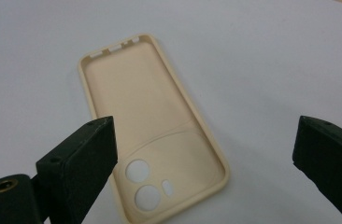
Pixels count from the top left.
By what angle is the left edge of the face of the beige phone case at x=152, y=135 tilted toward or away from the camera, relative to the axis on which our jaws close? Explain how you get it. Normal (right, down, forward): (-0.12, -0.47, -0.87)
Line between the fingertips: (1.00, 0.01, -0.07)
Result: away by 3 deg
